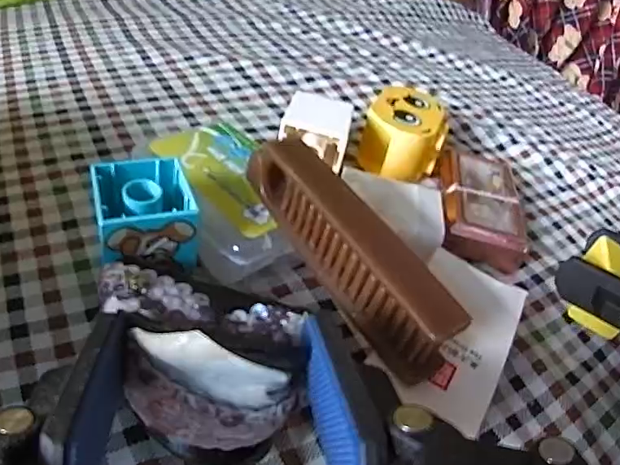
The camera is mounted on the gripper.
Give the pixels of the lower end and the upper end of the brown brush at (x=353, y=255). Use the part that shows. (x=443, y=365) and (x=260, y=147)
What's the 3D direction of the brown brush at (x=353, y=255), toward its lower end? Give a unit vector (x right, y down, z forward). [0.54, 0.66, -0.52]
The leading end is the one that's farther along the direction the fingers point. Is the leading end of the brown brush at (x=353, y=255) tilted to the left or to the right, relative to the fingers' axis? To the left
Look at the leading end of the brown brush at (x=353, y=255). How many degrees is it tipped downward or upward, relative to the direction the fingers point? 28° upward
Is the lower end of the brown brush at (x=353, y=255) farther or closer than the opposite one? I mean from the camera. Closer
